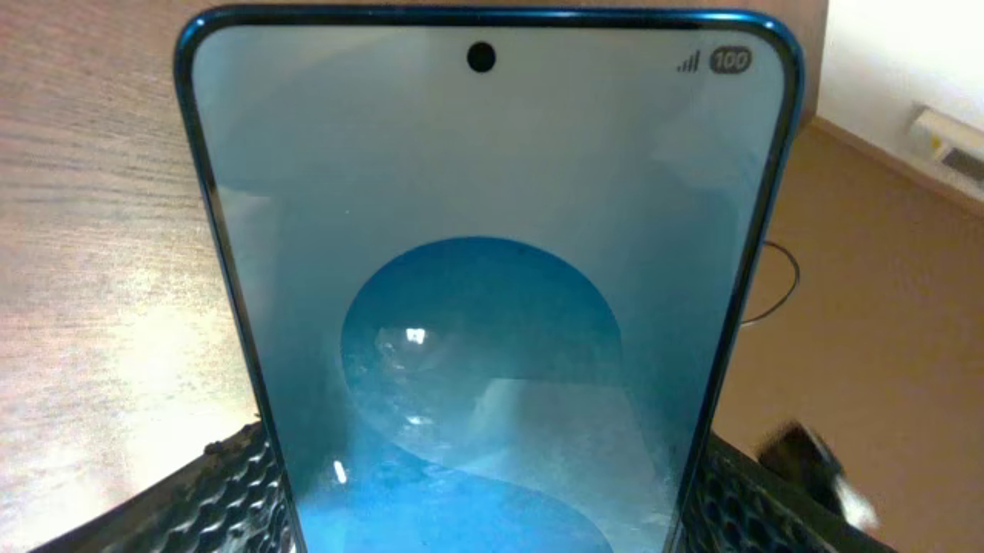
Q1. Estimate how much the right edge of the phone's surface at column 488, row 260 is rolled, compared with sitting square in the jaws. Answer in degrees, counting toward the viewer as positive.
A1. 2

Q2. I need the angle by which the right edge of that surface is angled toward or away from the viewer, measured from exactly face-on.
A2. toward the viewer by 3°

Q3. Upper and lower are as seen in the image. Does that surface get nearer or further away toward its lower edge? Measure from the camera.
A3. further away

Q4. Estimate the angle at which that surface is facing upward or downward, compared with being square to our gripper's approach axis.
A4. upward by 1°

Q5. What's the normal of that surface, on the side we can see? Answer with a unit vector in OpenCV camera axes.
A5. [-0.04, 0.42, -0.91]

